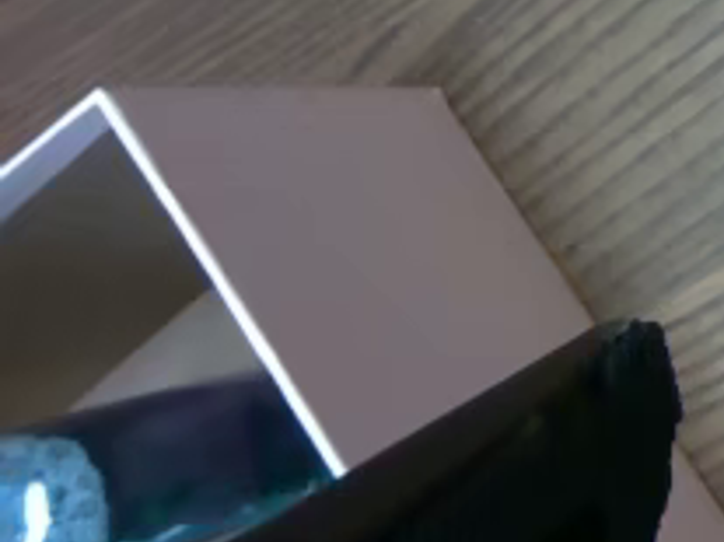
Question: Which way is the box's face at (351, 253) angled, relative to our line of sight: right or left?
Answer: right

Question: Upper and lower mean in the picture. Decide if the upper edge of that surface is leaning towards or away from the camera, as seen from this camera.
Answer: away from the camera

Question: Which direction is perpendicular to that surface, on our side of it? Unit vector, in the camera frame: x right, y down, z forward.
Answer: x=0.62, y=-0.49, z=-0.61

